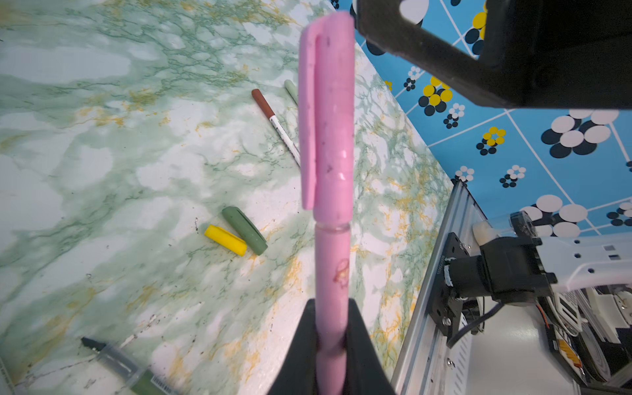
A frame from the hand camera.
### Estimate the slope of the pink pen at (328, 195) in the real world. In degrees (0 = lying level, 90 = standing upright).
30°

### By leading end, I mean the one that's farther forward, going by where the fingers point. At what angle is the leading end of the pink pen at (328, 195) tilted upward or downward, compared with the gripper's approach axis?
upward by 73°

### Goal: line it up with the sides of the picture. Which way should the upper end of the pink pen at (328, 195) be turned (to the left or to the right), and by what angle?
turn it to the right by 1°

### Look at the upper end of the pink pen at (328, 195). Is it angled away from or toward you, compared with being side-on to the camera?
toward me

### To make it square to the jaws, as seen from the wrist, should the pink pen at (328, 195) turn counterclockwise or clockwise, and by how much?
turn it clockwise by 1°

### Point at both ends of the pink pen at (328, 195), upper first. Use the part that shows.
(324, 12) and (334, 394)

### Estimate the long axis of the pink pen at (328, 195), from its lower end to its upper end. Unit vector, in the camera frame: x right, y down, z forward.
[-0.04, -0.97, -0.23]

